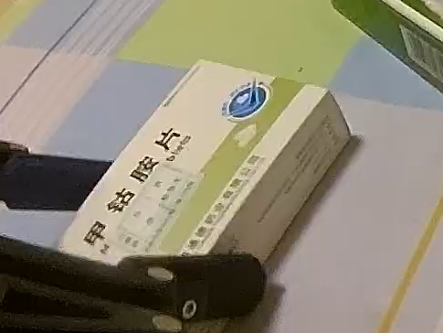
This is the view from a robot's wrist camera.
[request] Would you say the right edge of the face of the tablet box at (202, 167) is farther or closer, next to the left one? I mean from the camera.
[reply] Closer
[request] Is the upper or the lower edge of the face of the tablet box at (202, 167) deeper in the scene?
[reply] Upper
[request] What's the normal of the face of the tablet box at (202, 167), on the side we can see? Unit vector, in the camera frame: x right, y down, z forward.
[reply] [-0.43, -0.63, -0.65]
